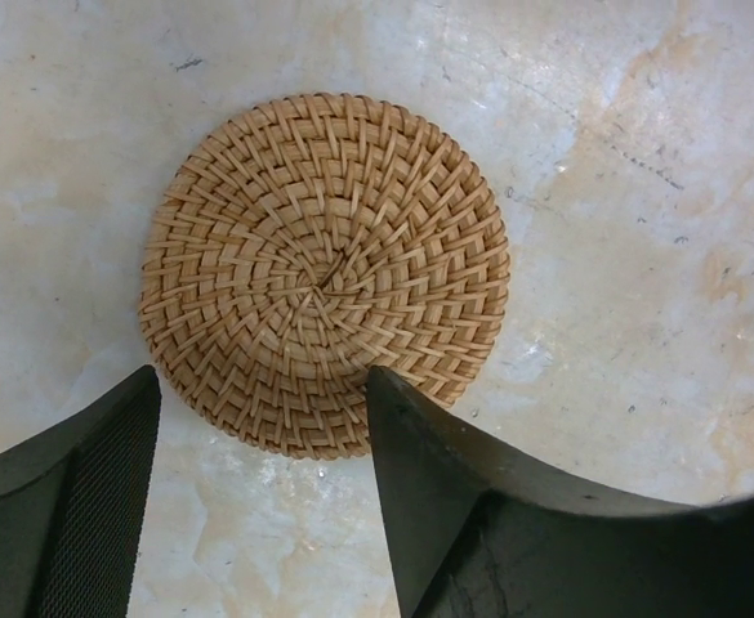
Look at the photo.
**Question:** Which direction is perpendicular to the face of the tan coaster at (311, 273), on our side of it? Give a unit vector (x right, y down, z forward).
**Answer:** (0.12, 0.20, -0.97)

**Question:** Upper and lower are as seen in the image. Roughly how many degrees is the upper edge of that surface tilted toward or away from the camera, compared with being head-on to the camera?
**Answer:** 8° toward

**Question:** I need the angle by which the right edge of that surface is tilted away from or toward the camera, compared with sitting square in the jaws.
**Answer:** 4° toward

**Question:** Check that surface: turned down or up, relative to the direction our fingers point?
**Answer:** Up

